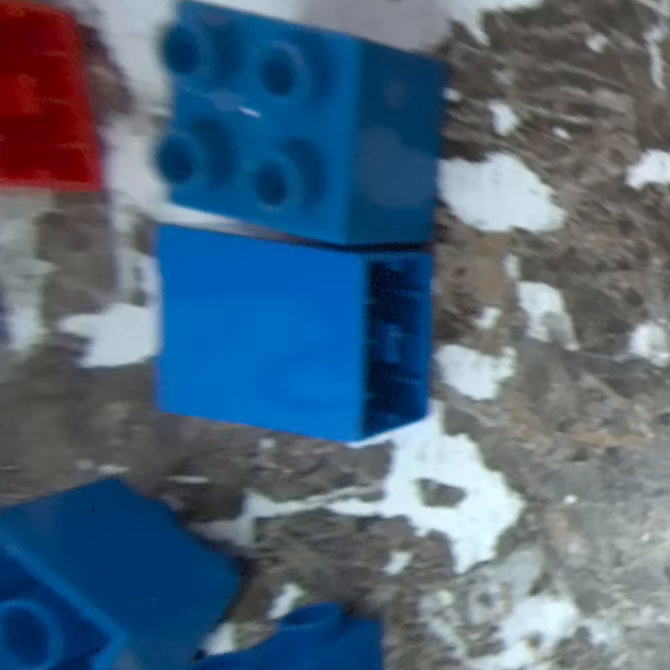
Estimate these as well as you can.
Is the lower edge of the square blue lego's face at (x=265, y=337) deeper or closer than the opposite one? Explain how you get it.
Normal (right, down, forward): [-0.72, 0.17, -0.68]
Result: deeper
